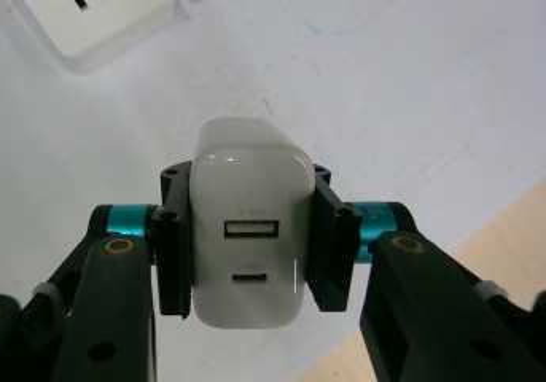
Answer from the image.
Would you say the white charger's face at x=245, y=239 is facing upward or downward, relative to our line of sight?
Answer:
Down.
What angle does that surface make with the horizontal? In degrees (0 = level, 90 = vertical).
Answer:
18 degrees.
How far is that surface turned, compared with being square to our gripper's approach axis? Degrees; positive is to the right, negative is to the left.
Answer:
-1
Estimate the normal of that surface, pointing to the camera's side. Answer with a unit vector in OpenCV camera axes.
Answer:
x=0.17, y=0.25, z=-0.95
